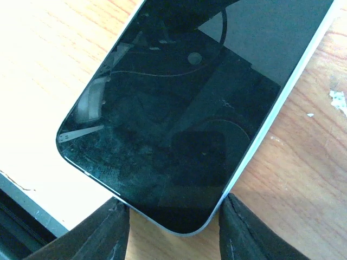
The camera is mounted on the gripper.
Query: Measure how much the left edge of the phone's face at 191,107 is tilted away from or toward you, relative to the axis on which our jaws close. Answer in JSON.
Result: {"direction": "away", "degrees": 4}
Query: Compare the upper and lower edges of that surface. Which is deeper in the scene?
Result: Upper
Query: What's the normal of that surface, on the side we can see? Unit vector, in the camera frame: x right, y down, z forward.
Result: (-0.09, -0.08, -0.99)
